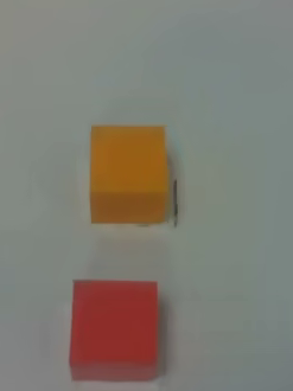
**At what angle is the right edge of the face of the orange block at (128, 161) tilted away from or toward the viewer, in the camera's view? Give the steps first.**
Normal (right, down, forward): [0.03, -0.46, -0.89]
Result: 1° away from the viewer

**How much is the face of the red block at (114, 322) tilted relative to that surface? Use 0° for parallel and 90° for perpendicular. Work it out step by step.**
Normal (right, down, forward): [0.06, -0.43, -0.90]
Other normal: [0.03, -0.46, -0.89]
Result: 2°

